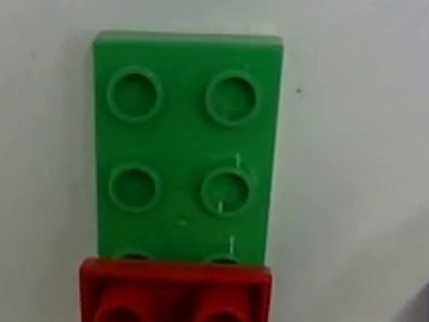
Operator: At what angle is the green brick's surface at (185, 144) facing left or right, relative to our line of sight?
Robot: 2 deg left.
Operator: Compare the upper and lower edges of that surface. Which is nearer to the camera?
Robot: The upper edge.
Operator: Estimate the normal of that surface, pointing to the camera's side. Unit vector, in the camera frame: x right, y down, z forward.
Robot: [0.00, 0.25, -0.97]
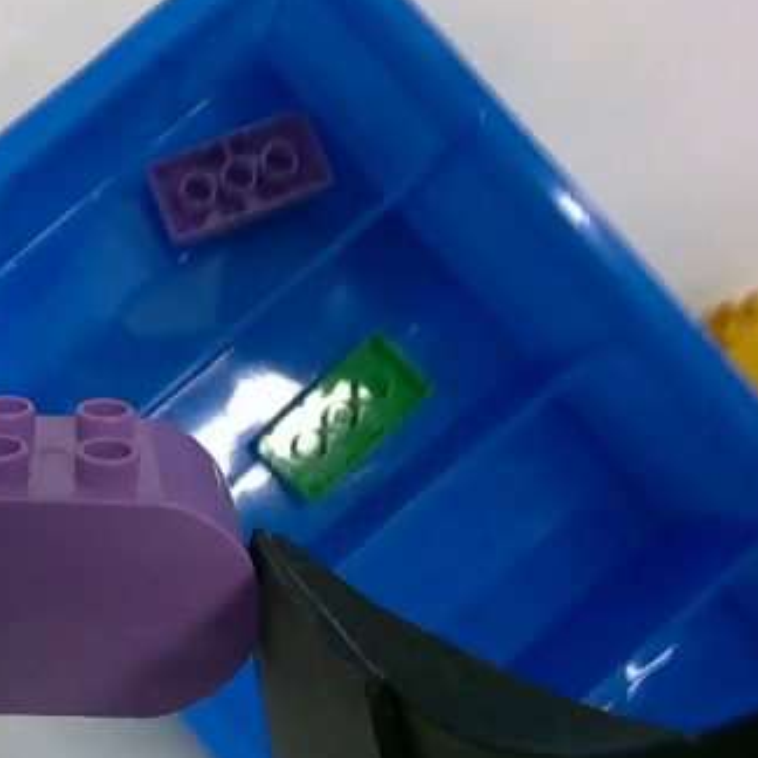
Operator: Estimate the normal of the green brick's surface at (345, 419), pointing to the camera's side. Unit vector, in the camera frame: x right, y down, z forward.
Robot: [0.26, -0.08, -0.96]
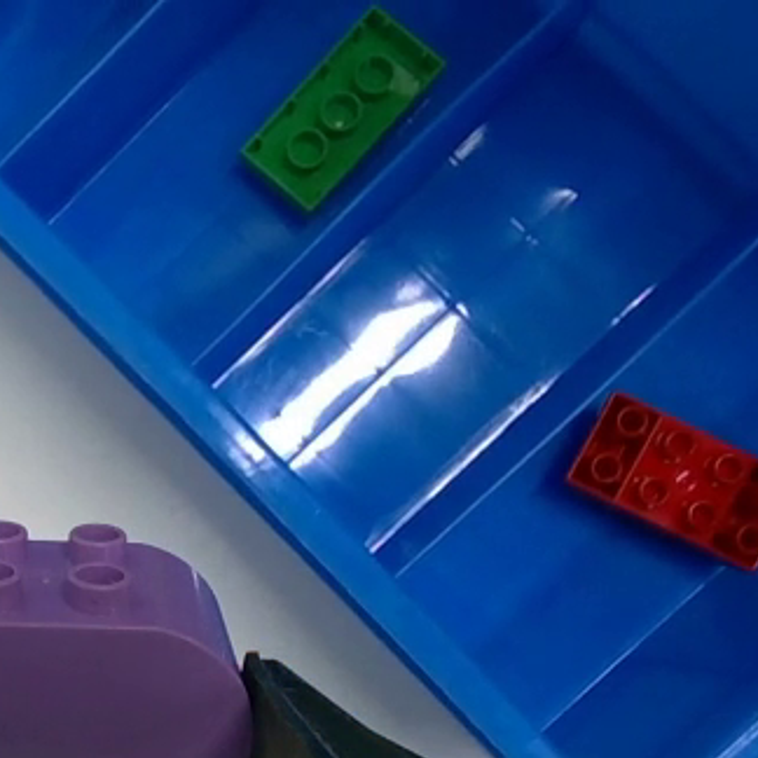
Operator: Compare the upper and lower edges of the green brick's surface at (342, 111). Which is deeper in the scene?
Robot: The upper edge.
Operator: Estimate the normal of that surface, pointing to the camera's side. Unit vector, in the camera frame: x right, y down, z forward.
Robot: [0.16, -0.16, -0.97]
